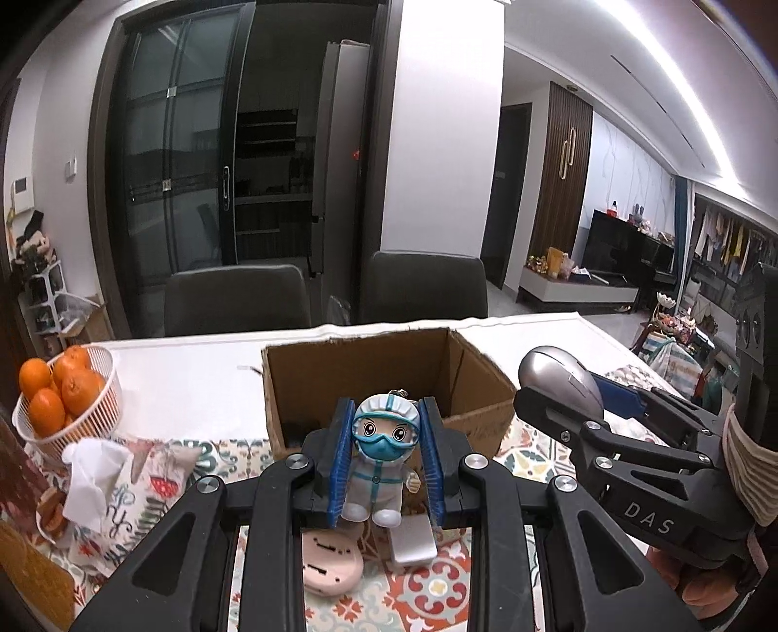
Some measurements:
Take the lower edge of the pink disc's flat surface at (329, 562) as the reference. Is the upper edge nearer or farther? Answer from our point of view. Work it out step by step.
Normal (right, down, forward): (0.19, -0.85, -0.49)
Result: Farther.
